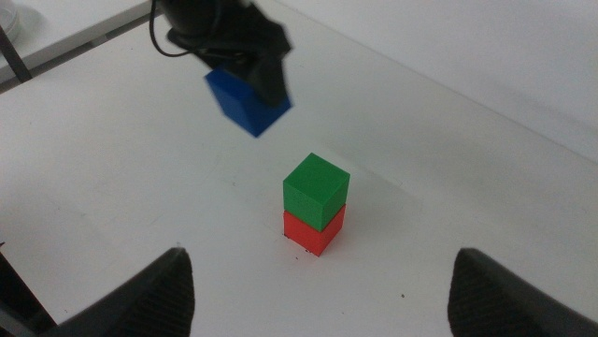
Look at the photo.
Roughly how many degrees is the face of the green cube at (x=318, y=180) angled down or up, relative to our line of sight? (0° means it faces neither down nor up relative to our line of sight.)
Up by 36°
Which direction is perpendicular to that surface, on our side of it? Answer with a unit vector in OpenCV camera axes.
x=0.02, y=-0.60, z=-0.80
